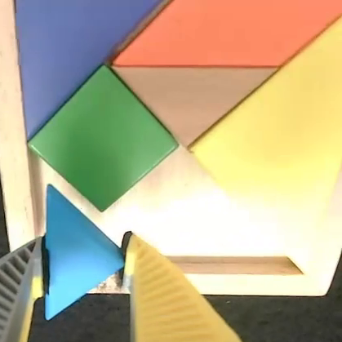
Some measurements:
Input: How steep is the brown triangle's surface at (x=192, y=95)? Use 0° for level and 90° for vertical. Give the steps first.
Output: Normal (right, down, forward): x=0.20, y=0.43, z=-0.88
Up: x=0.19, y=0.38, z=-0.91
Result: 3°
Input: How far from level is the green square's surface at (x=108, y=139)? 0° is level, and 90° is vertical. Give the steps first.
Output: Normal (right, down, forward): x=0.21, y=0.37, z=-0.90
Up: x=0.19, y=0.38, z=-0.91
Result: 1°
